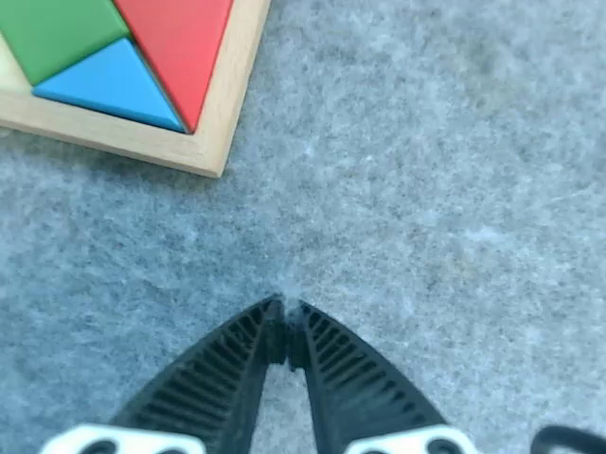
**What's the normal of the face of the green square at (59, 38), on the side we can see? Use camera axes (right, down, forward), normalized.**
(0.03, -0.08, -1.00)

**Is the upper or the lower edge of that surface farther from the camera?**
the upper edge

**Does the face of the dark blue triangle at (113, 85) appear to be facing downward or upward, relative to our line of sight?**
upward

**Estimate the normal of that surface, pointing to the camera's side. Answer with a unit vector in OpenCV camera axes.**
(0.01, -0.13, -0.99)

